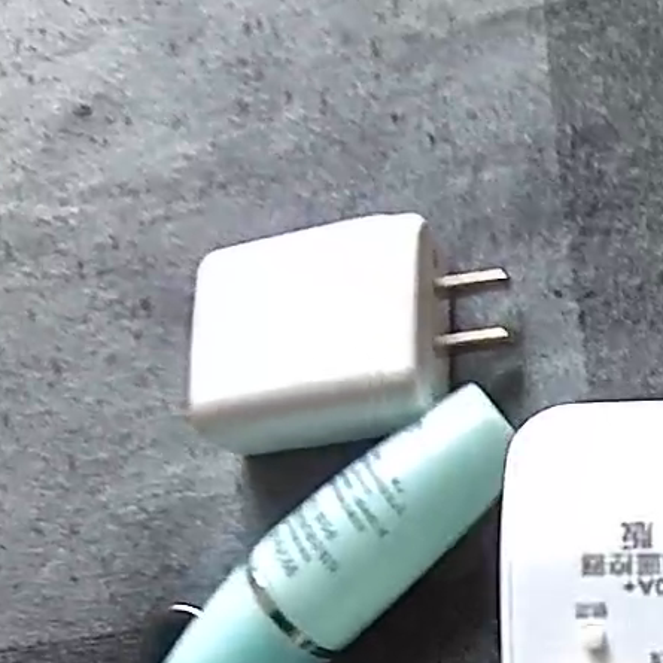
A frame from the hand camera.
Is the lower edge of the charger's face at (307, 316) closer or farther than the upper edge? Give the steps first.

Normal (right, down, forward): [-0.39, -0.34, -0.86]
Result: Closer.

